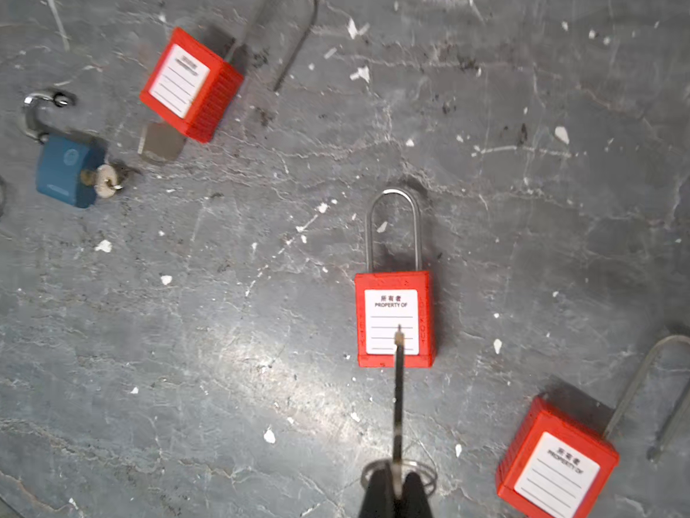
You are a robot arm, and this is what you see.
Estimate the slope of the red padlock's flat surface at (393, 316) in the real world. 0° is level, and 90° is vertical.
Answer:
1°.
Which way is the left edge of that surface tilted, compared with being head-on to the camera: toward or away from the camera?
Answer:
Away from the camera.
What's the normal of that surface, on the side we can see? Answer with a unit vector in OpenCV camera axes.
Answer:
(-0.32, 0.00, -0.95)
